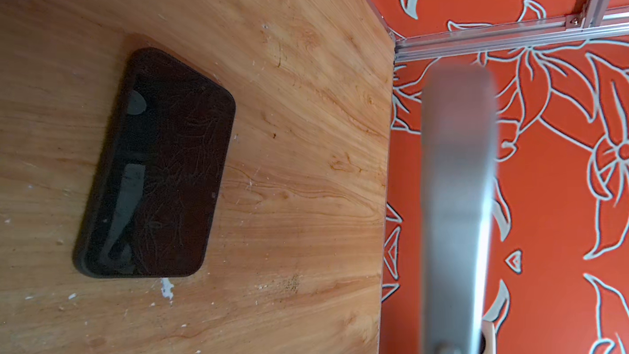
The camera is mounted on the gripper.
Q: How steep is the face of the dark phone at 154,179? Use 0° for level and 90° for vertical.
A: 1°.
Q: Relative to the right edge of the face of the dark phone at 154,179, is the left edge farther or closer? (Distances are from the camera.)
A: Closer.
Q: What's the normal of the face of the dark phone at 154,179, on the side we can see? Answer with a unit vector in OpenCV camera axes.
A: [0.77, -0.02, -0.64]
